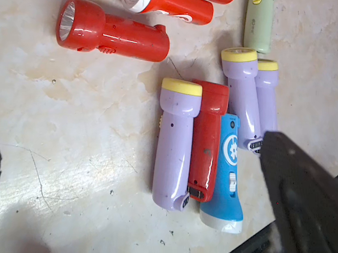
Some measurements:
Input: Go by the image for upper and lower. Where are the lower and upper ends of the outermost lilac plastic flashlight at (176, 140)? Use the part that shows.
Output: (166, 209) and (183, 80)
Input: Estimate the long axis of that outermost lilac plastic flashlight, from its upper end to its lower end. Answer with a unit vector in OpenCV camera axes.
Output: (-0.18, 0.96, 0.22)
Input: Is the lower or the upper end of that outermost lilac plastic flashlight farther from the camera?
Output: The lower end.
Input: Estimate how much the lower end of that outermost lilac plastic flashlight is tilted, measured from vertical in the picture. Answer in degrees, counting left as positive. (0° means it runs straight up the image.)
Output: 7
